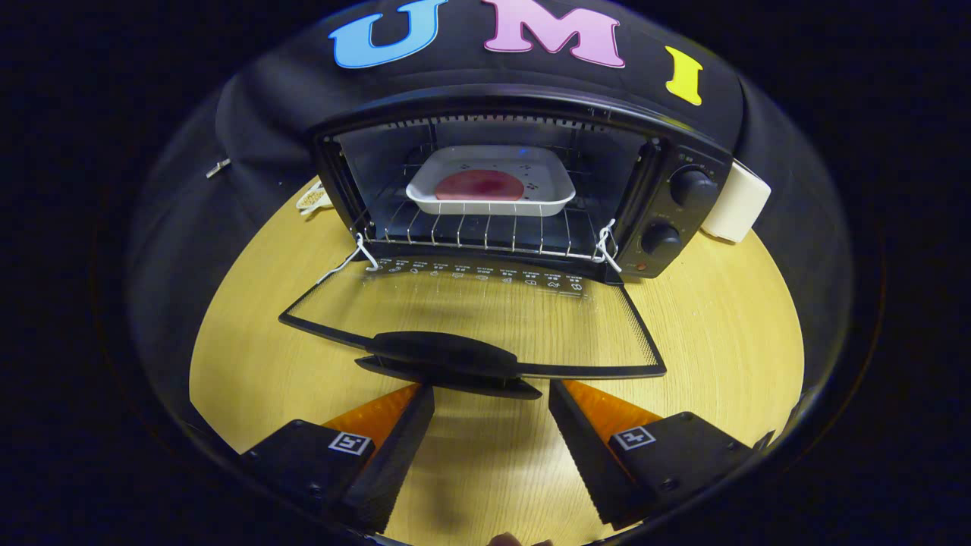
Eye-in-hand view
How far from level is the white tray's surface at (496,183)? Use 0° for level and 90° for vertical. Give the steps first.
Normal (right, down, forward): [-0.06, -0.55, -0.83]
Up: [-0.06, -0.58, -0.81]
Result: 2 degrees
